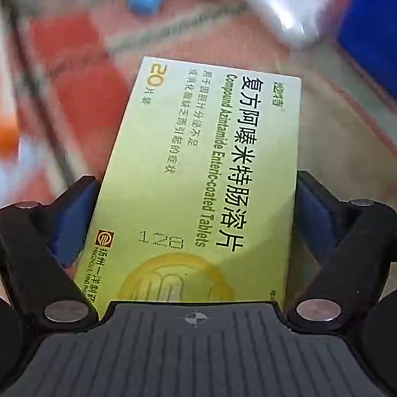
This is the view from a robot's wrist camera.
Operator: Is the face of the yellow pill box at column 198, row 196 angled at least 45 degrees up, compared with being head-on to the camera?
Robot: no
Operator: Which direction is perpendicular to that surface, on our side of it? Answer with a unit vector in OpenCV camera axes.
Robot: [0.02, -0.38, -0.92]
